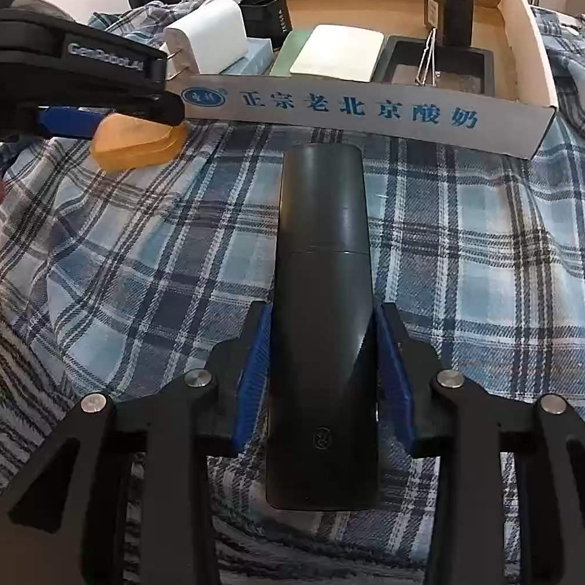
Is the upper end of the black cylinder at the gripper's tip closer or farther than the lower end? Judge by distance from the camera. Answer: Farther.
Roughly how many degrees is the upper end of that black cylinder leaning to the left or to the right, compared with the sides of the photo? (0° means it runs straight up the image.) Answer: 0°.
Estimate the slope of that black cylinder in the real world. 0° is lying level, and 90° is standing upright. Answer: 2°.
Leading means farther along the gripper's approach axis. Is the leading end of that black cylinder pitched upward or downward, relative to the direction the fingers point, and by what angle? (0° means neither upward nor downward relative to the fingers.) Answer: 44° up.
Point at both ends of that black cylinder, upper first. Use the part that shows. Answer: (324, 143) and (322, 511)
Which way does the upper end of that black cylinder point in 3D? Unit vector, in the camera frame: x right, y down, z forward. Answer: [0.04, -0.94, 0.34]
